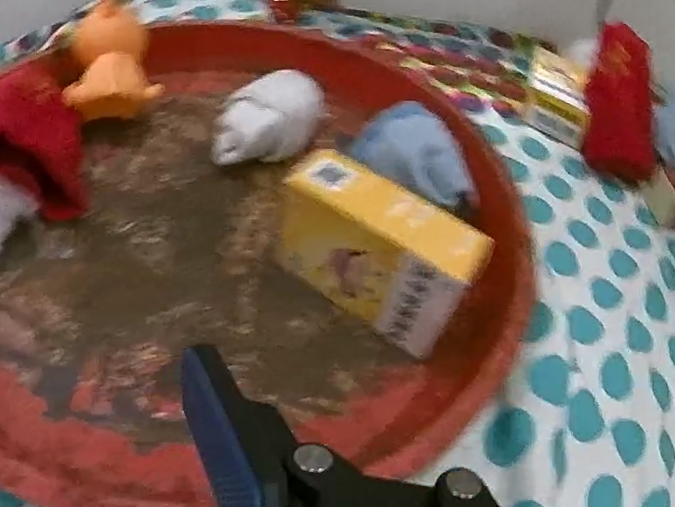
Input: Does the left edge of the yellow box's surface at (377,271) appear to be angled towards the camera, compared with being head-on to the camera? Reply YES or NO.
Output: NO
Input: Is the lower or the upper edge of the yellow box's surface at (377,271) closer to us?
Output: upper
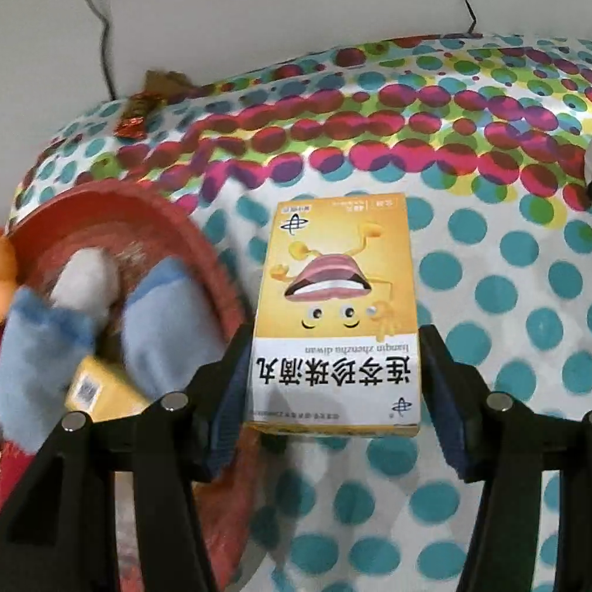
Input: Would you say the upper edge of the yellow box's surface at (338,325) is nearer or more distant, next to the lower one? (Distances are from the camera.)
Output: more distant
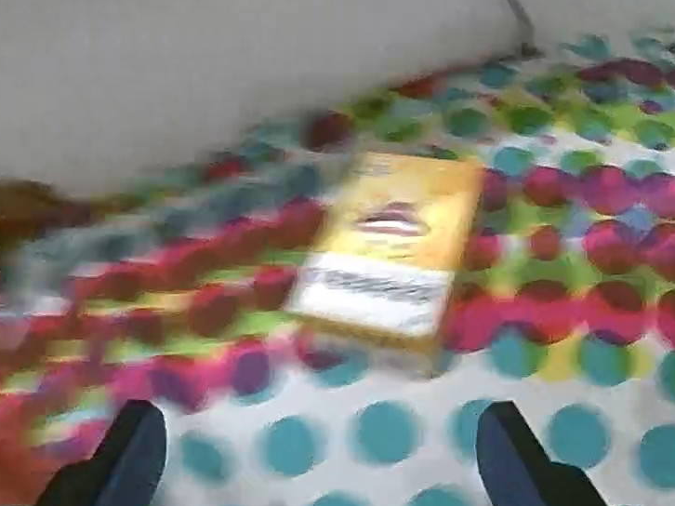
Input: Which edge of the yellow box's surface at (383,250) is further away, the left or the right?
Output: left
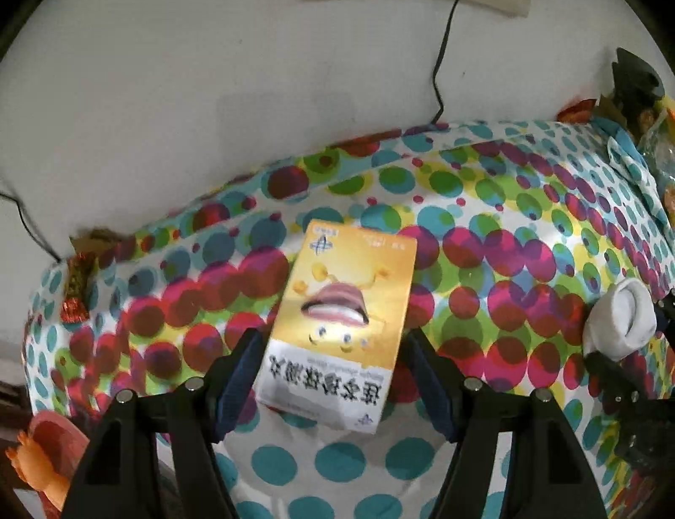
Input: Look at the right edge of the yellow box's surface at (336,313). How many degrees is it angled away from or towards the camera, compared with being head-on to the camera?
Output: 6° towards
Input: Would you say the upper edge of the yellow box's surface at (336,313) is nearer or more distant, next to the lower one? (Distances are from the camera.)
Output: more distant
